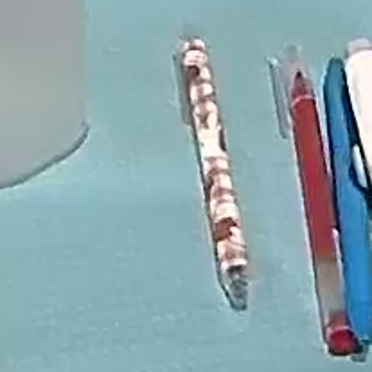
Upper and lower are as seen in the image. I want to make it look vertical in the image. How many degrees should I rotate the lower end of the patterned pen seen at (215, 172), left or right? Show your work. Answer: Ends: lower (241, 308); upper (188, 36)
Result: turn it left by 11 deg
